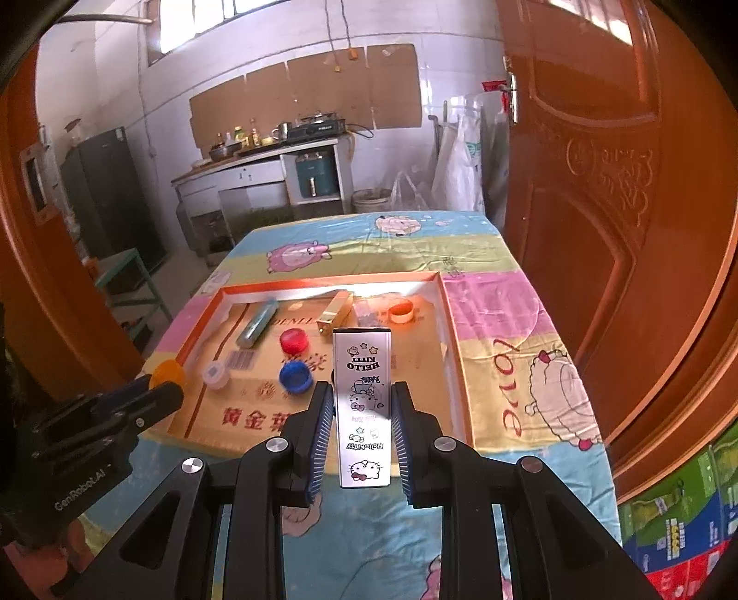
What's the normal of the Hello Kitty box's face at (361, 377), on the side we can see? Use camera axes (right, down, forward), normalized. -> [0.01, -0.16, -0.99]
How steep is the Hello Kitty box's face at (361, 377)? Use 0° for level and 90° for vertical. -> 44 degrees
